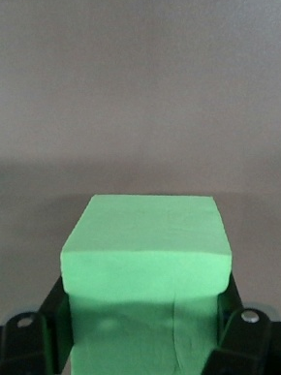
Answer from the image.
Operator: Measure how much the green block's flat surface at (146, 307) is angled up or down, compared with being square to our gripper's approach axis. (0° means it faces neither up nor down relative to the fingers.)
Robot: down by 4°
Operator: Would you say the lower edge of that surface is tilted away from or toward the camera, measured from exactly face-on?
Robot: away from the camera
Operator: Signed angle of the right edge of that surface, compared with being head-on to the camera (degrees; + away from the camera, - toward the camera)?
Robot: -4
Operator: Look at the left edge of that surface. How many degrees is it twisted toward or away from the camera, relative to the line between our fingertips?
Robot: away from the camera by 1°
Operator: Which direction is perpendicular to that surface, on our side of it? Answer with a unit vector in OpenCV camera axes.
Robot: x=-0.09, y=0.30, z=-0.95
